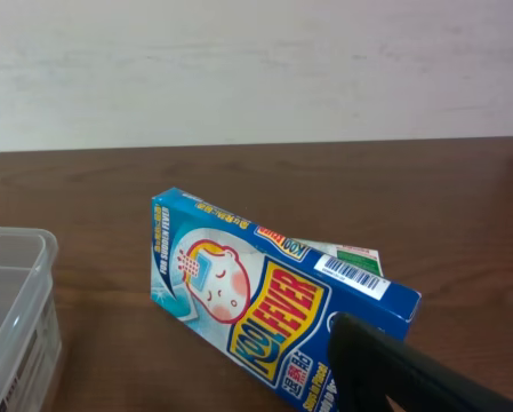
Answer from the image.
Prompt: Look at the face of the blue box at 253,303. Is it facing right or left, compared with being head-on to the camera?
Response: left

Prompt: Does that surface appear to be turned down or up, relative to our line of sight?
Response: down

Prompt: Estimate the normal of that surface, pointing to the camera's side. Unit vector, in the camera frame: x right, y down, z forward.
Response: [-0.53, 0.26, -0.81]

